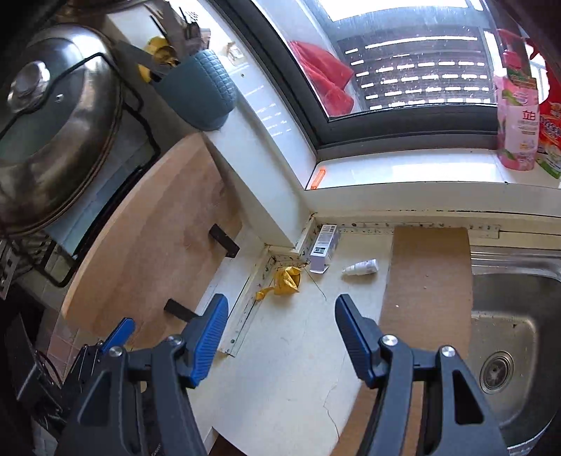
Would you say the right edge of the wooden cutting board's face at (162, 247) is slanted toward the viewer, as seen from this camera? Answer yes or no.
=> No.
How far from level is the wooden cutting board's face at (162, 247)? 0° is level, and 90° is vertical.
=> 69 degrees.
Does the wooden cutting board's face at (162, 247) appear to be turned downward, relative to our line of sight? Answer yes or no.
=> Yes.
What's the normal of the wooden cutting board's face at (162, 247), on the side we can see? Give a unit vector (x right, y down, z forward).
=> x=0.89, y=0.22, z=-0.39
